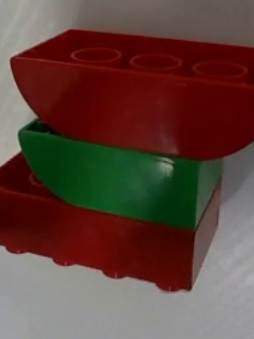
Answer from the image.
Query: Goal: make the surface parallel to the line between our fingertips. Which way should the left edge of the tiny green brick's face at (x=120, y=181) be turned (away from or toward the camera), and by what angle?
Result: turn it 20 deg toward the camera
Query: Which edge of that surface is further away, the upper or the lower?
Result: lower
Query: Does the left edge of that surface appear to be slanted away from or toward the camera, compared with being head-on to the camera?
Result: away
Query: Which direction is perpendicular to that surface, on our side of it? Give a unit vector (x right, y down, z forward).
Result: x=-0.38, y=0.42, z=-0.82
